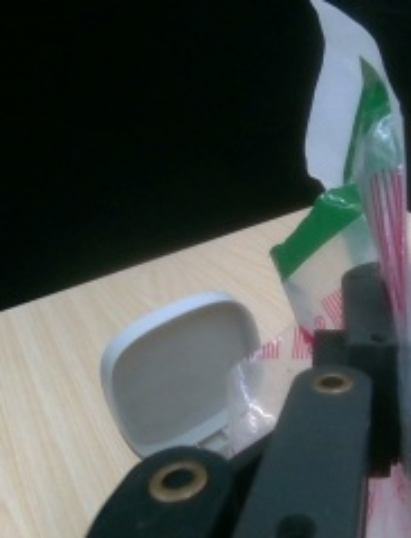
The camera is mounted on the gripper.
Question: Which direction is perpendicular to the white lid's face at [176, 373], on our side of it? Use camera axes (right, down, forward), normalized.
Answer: (0.52, 0.40, -0.75)

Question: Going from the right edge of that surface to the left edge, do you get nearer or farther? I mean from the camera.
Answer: nearer

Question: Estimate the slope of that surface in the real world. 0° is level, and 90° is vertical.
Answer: 89°

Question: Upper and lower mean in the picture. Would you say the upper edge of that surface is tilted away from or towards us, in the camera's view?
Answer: towards

